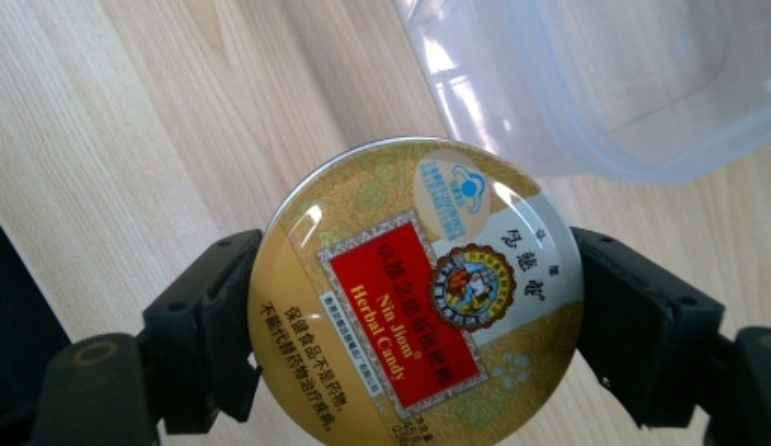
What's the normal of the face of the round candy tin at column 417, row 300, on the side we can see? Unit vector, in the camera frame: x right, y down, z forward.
x=0.08, y=0.13, z=-0.99

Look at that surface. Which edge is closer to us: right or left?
the left edge

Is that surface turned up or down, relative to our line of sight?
down

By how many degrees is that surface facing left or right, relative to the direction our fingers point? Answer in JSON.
{"direction": "right", "degrees": 3}

